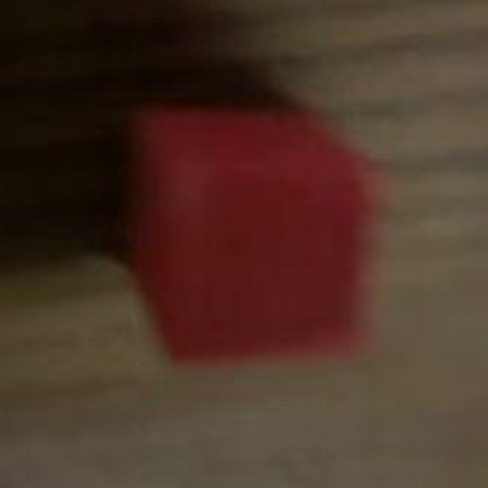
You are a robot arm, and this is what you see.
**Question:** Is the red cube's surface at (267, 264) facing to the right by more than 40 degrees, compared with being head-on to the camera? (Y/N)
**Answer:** N

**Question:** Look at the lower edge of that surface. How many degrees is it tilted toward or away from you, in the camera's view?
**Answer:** 22 degrees away

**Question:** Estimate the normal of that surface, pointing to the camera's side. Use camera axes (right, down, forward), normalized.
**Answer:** [0.24, 0.35, -0.91]

